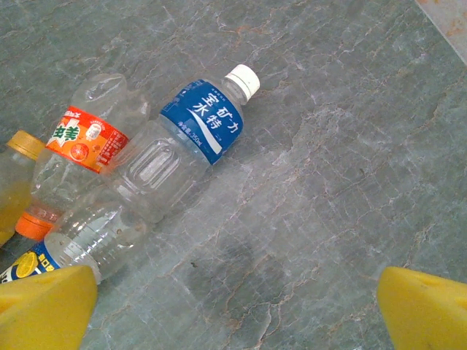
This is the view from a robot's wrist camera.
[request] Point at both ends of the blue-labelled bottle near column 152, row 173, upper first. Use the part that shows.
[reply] column 249, row 67 and column 34, row 303
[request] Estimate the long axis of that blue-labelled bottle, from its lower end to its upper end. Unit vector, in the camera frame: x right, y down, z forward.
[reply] x=0.65, y=-0.75, z=0.12
